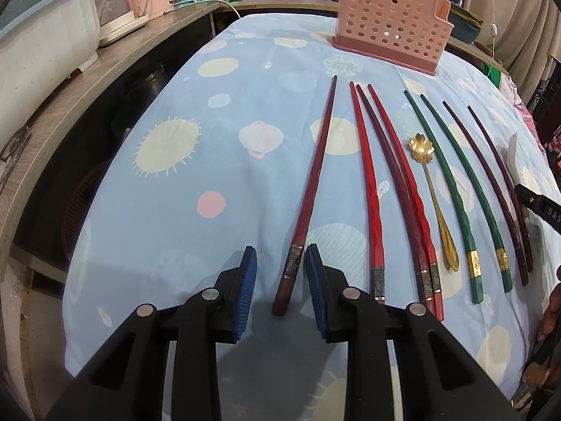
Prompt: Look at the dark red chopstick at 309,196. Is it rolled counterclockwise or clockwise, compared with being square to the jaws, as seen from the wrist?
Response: CW

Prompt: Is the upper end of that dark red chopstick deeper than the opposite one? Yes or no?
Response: Yes

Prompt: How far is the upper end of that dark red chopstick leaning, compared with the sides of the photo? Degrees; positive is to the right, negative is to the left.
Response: 13

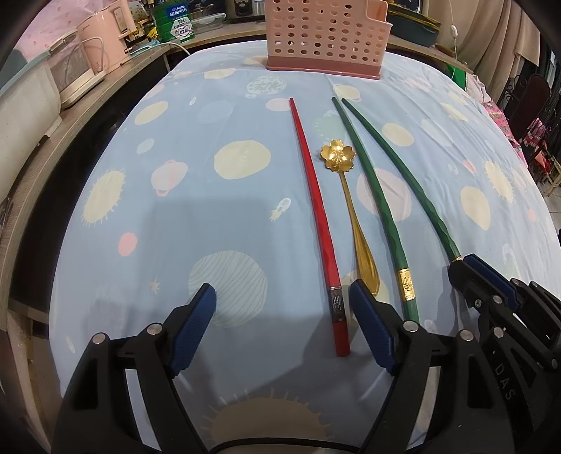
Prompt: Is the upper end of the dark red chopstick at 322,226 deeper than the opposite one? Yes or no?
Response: Yes

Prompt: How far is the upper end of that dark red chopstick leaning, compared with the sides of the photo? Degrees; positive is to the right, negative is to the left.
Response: -12

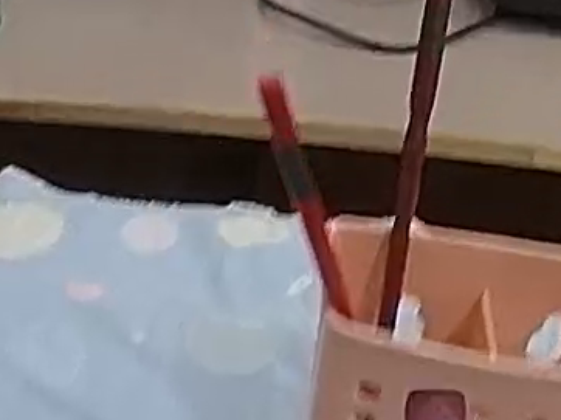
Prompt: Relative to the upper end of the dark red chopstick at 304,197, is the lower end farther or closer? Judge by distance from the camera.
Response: Farther

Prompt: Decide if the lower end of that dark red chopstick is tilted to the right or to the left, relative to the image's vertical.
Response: Right

